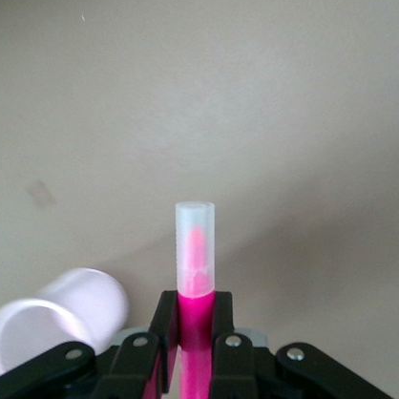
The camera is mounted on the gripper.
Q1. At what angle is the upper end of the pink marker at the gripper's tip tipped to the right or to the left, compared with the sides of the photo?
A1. 1° to the left.

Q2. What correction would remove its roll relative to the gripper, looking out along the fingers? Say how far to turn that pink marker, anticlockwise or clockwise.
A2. 0°.

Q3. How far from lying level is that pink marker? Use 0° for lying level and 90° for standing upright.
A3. 4°.

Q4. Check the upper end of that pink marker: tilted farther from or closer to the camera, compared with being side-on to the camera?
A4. Closer to the camera.

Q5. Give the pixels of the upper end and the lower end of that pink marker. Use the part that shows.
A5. x=193, y=202 and x=196, y=398

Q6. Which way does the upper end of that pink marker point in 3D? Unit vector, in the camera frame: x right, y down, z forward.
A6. [-0.02, -1.00, -0.07]

